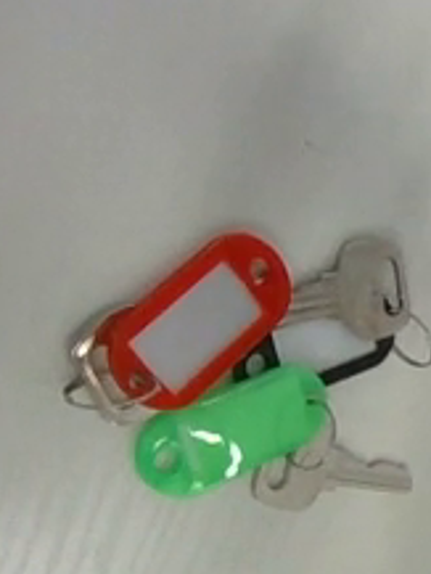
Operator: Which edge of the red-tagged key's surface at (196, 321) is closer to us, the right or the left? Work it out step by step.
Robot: Normal (right, down, forward): x=0.50, y=0.01, z=-0.87
Result: the left edge
